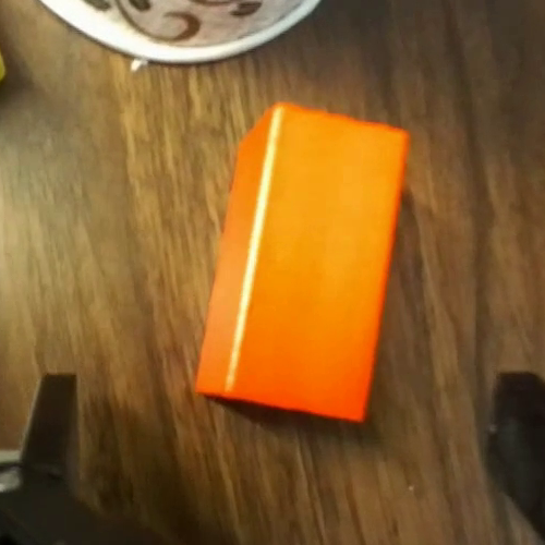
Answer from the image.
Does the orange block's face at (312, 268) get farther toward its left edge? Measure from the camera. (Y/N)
N
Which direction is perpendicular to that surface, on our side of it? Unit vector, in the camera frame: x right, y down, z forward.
[0.30, -0.05, -0.95]
